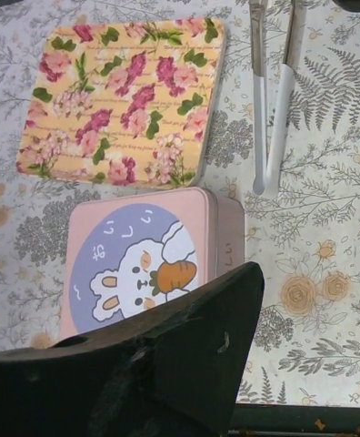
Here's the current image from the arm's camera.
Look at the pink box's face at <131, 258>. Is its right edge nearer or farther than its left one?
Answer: nearer
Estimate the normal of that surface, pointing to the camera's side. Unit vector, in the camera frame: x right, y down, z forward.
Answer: (-0.66, -0.16, -0.73)
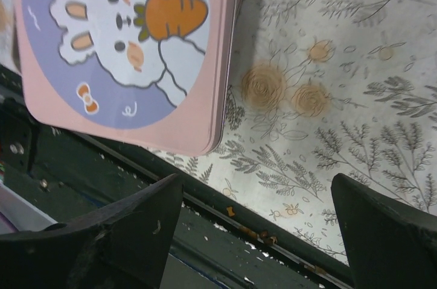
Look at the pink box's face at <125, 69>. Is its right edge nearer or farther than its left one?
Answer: nearer
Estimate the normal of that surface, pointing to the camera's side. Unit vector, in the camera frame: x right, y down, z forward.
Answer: (-0.42, 0.19, -0.89)
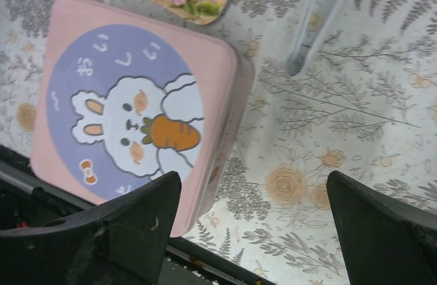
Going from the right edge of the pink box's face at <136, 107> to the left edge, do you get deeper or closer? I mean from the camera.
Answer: deeper
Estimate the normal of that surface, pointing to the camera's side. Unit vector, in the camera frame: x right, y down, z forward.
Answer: (-0.36, 0.11, -0.93)
